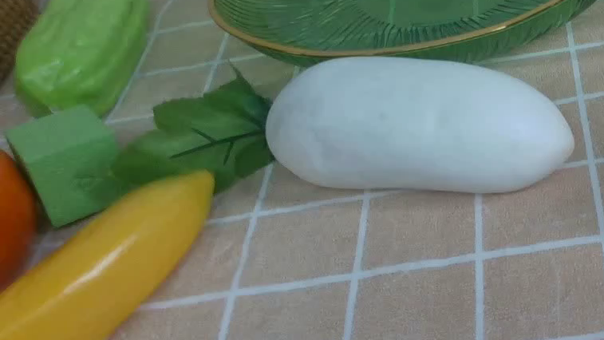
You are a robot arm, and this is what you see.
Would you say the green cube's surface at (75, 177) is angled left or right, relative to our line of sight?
right
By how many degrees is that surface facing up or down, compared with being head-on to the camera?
down by 27°
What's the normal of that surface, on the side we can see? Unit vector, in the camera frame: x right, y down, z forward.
[0.38, 0.44, -0.81]
